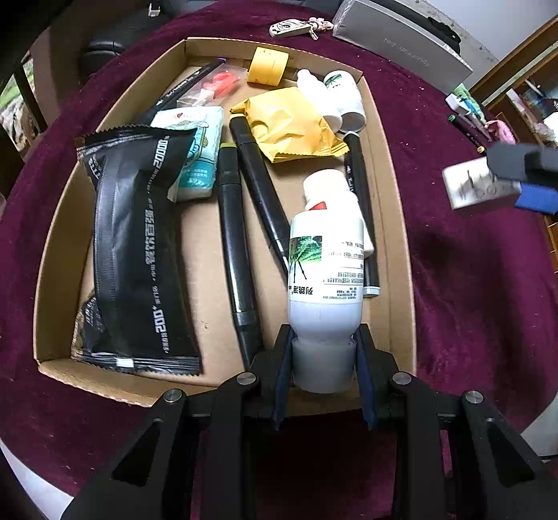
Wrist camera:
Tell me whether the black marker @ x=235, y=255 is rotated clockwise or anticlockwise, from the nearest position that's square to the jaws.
anticlockwise
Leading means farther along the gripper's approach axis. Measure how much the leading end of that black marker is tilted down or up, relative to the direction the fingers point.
up by 65 deg
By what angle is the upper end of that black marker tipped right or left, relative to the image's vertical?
left by 8 deg
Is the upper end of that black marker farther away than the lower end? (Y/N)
Y
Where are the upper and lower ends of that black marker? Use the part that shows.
x=226, y=142 and x=257, y=368
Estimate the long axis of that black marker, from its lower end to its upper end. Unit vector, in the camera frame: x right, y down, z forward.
[-0.18, -0.95, 0.25]
